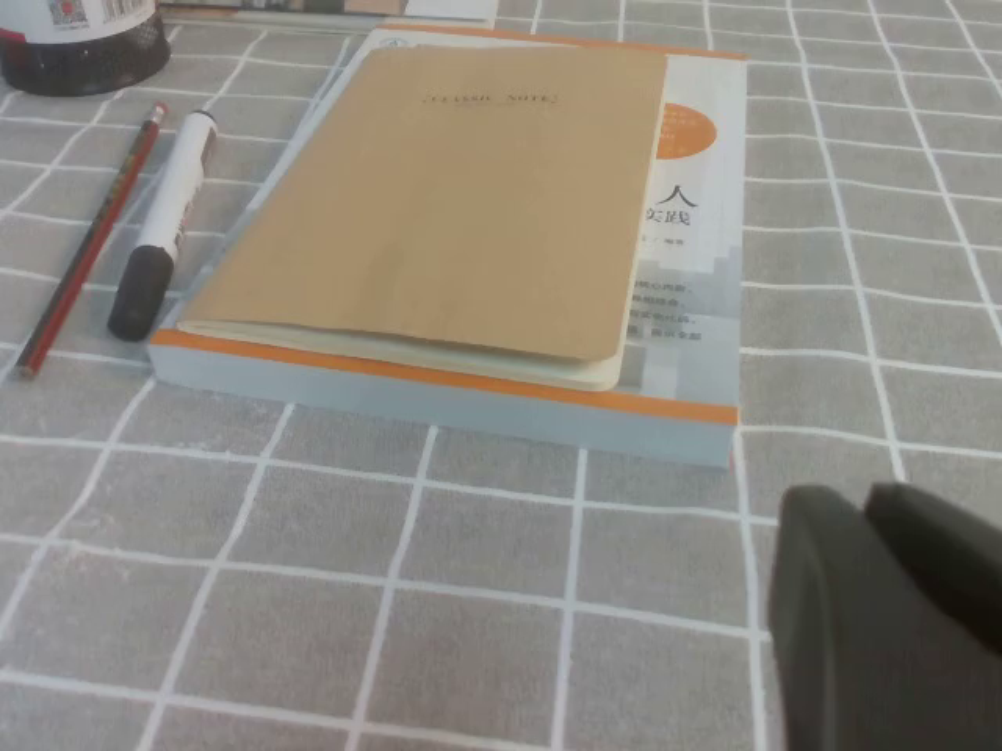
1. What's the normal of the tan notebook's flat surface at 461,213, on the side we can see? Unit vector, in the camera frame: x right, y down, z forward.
[0.01, -0.73, -0.69]
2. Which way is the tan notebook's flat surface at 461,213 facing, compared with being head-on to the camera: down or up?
up
